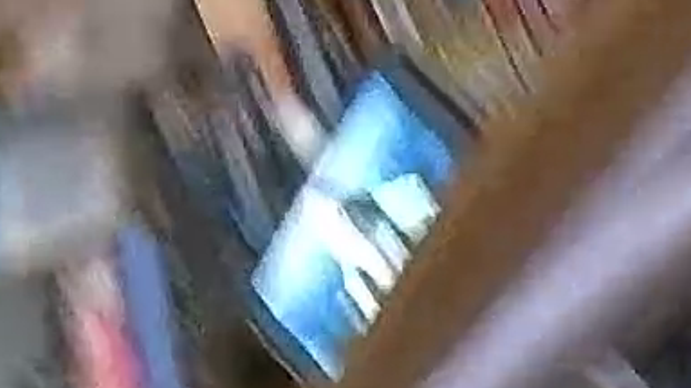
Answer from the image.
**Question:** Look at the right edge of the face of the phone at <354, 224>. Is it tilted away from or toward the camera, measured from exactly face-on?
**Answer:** Toward the camera.

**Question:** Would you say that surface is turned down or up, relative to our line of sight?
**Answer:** Down.

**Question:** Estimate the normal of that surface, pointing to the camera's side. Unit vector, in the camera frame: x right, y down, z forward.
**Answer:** (-0.73, 0.13, -0.67)

